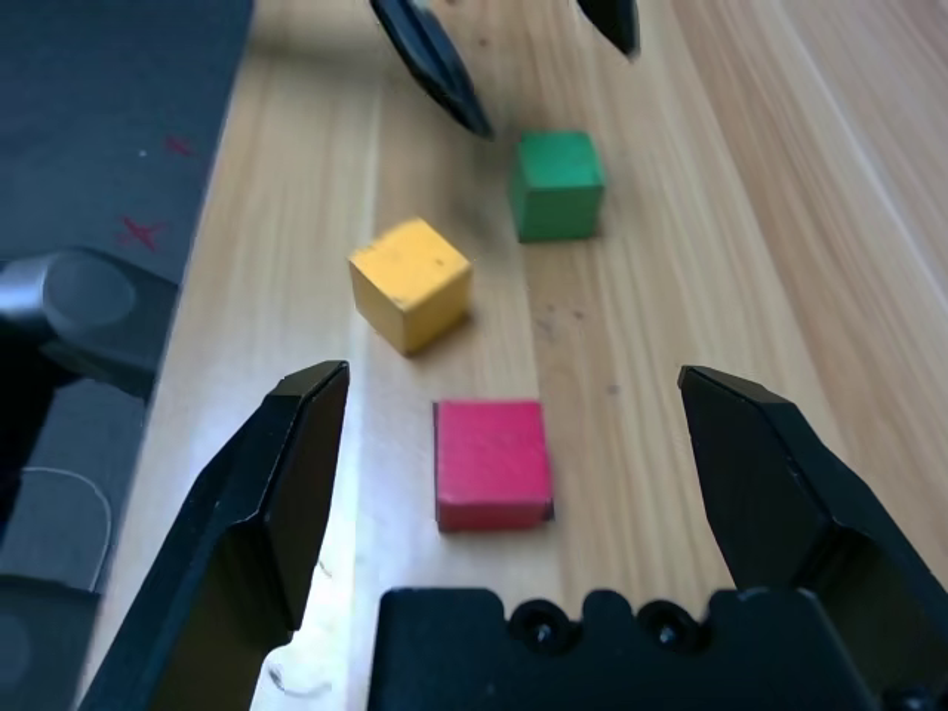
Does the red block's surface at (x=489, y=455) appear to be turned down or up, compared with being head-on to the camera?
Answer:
Up.
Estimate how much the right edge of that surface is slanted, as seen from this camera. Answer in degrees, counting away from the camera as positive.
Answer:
5
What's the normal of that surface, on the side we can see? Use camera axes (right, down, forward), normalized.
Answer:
x=0.06, y=-0.47, z=-0.88
